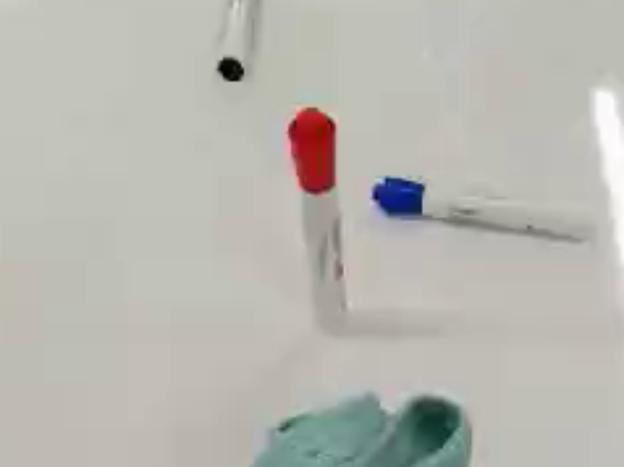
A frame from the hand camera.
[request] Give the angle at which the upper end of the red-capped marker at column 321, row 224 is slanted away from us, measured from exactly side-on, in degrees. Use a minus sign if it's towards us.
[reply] -46
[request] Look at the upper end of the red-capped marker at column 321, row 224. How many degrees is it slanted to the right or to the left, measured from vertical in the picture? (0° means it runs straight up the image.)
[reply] left by 6 deg
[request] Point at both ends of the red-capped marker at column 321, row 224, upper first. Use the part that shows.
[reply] column 310, row 108 and column 332, row 326
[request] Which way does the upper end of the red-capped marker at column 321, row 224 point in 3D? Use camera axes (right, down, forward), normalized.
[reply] (-0.08, -0.70, -0.71)
